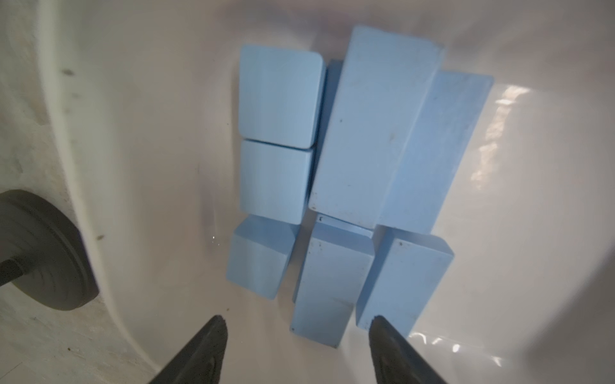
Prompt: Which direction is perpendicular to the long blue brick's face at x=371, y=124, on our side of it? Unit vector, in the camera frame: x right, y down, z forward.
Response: [-0.15, 0.34, -0.93]

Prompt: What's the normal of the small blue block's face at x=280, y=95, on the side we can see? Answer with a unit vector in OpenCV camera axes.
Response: [-0.13, 0.32, -0.94]

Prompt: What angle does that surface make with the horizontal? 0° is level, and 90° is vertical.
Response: 2°

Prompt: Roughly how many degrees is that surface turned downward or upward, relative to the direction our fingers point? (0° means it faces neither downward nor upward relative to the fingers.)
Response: 6° up

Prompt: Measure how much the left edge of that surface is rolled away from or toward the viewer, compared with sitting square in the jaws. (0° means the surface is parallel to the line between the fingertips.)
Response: 9° away

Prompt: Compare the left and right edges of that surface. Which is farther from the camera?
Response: left

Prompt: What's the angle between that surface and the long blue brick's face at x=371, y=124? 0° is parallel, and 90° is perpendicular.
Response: 2°

